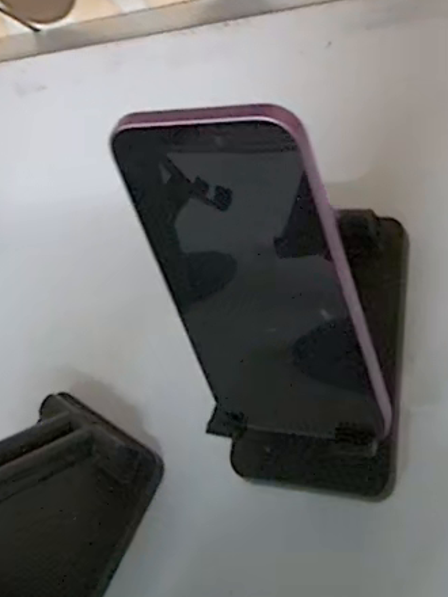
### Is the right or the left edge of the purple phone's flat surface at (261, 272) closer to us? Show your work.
Normal (right, down, forward): (-0.31, 0.73, -0.61)
Result: right

